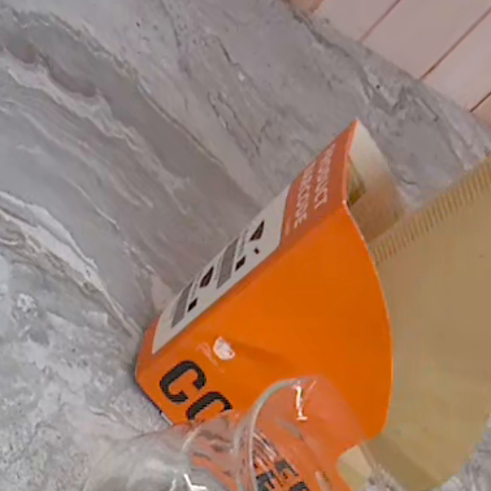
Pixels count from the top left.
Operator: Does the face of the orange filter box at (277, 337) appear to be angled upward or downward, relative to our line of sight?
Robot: Downward
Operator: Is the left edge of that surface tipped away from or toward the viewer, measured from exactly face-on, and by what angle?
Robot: Away from the viewer by 15°
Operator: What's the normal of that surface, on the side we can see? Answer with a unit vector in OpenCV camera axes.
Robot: (-0.25, 0.42, -0.87)
